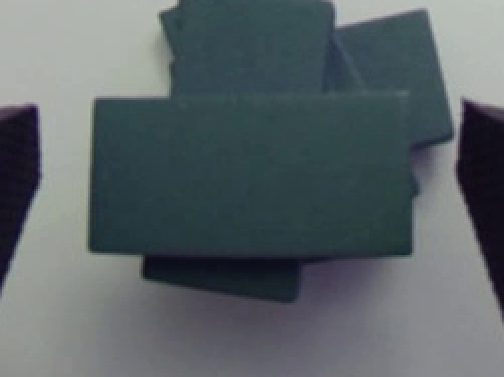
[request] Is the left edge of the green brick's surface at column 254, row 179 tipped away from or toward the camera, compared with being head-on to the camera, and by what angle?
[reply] Away by 2°.
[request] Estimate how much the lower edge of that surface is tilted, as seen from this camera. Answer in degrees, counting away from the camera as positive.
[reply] -4
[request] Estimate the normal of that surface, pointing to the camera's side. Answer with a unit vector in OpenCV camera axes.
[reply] x=-0.04, y=-0.06, z=-1.00
